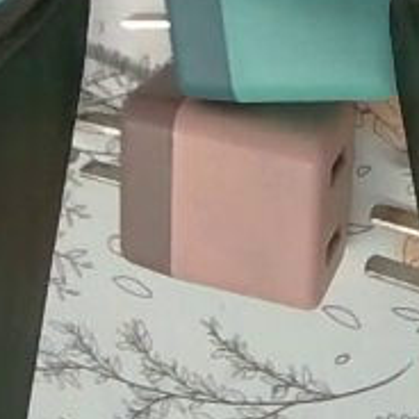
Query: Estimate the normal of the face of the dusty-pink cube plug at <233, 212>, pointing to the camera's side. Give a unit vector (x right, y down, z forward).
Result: [-0.38, 0.48, -0.79]
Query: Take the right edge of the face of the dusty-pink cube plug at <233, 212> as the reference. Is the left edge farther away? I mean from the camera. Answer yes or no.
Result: Yes
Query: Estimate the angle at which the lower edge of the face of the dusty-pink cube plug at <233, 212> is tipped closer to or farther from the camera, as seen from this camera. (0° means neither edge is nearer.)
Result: Farther from the camera by 31°
